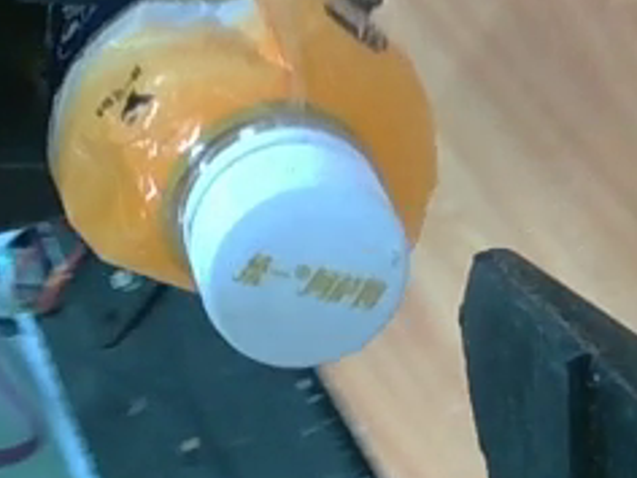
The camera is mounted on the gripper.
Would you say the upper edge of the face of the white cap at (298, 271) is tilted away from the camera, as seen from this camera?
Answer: No
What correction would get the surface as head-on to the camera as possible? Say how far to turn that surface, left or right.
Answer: Turn it left by 7°
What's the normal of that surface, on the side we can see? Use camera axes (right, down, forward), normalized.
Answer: x=0.12, y=0.42, z=-0.90
